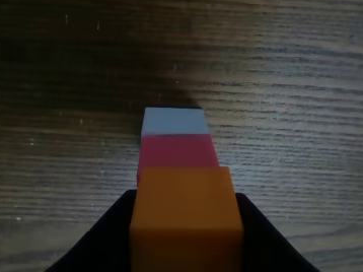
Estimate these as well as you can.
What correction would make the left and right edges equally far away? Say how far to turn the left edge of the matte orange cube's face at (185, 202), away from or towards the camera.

turn it 3 degrees away from the camera

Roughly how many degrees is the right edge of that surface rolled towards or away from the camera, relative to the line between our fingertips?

0 degrees

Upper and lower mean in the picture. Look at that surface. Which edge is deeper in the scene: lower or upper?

the upper edge

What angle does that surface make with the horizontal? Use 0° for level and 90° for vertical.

82 degrees

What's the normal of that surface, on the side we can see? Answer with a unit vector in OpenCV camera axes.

[0.03, -0.85, -0.53]

